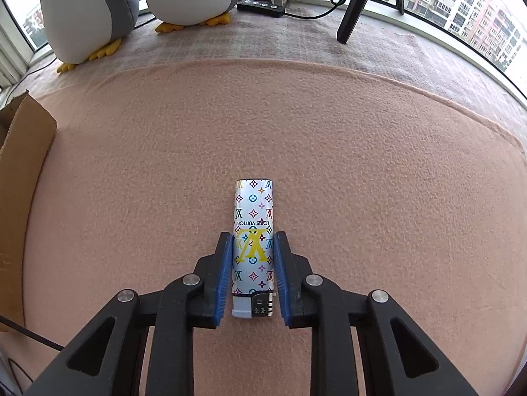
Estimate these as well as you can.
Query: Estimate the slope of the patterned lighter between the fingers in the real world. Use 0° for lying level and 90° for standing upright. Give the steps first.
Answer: Ends: upper (x=253, y=179); lower (x=254, y=318)
Axis, lower to upper (right, down, forward): x=-0.03, y=-0.94, z=0.33
Up: x=0.01, y=-0.30, z=-0.95
Result: 2°
